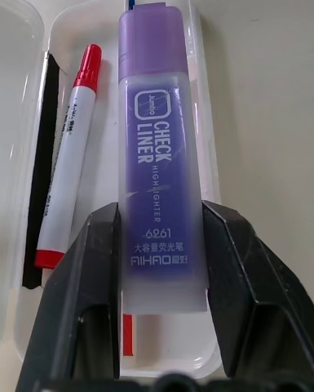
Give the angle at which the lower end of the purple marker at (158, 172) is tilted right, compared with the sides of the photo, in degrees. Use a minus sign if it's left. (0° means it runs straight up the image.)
3
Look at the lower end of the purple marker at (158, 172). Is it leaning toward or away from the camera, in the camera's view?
toward
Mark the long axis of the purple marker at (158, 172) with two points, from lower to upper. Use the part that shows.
(165, 331) and (150, 3)
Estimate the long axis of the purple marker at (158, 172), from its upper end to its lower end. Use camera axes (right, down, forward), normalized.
(0.04, 0.96, -0.28)
